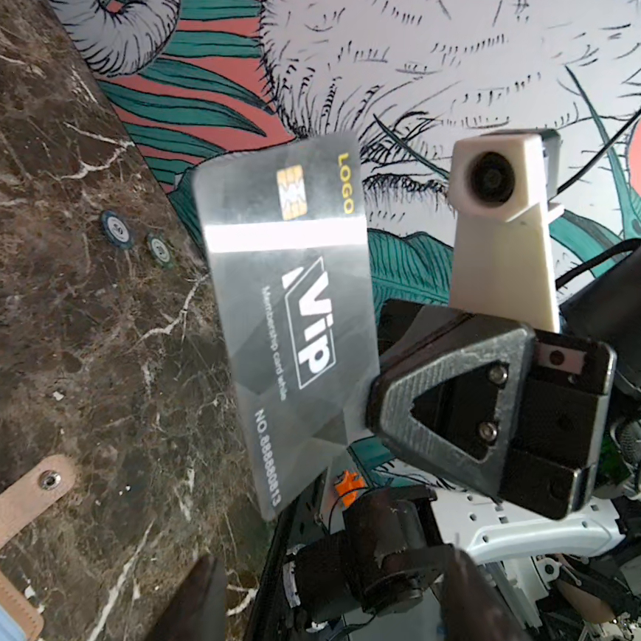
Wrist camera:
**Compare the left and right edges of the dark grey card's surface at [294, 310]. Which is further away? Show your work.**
Normal (right, down, forward): (0.73, 0.18, -0.66)
Result: Right.

